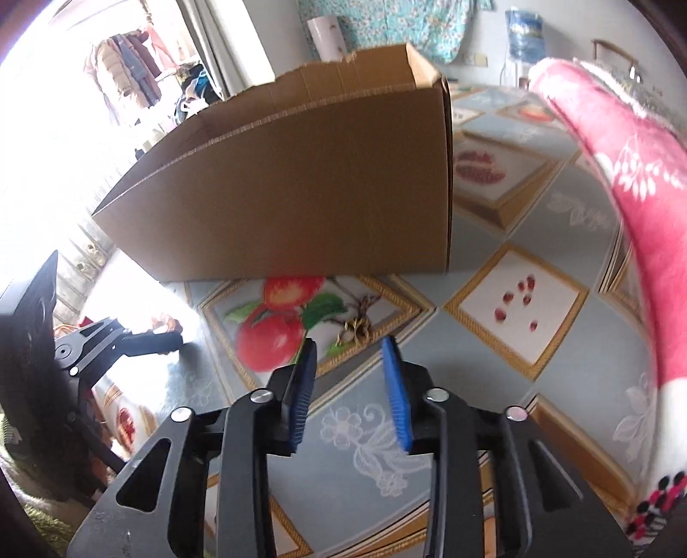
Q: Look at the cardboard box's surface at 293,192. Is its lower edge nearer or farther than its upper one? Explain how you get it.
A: Normal (right, down, forward): [-0.14, 0.84, -0.52]
Result: Farther
